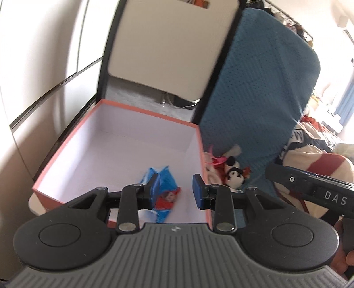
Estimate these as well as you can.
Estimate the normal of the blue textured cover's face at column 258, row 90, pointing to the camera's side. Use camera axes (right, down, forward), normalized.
(0.02, 0.54, -0.84)
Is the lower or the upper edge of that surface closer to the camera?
Upper.
